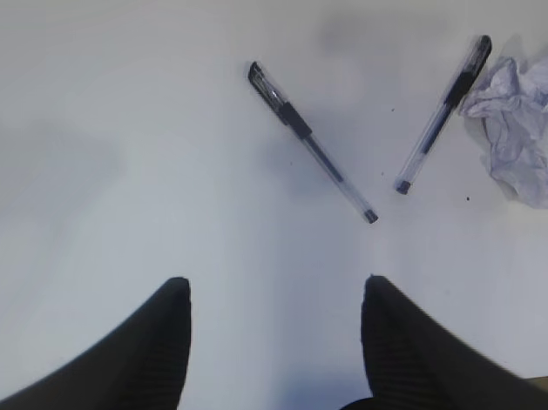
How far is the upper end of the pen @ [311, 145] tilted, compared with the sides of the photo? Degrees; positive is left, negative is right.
39

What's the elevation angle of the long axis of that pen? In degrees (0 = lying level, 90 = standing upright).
3 degrees

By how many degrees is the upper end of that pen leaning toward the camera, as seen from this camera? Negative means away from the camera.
3

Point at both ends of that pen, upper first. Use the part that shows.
[249, 66] and [373, 222]

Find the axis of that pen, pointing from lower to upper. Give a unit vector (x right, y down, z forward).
[-0.63, -0.77, -0.11]

